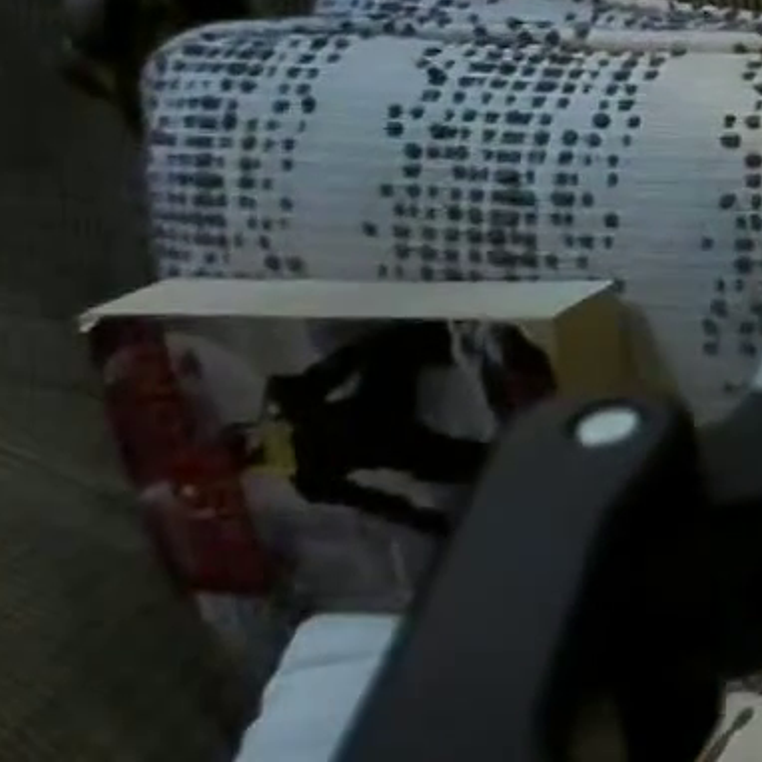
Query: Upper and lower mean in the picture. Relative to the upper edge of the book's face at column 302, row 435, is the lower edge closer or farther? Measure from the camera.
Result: farther
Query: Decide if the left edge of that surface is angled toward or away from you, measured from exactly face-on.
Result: away from me
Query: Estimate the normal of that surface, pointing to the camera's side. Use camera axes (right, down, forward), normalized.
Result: x=-0.61, y=0.44, z=-0.66
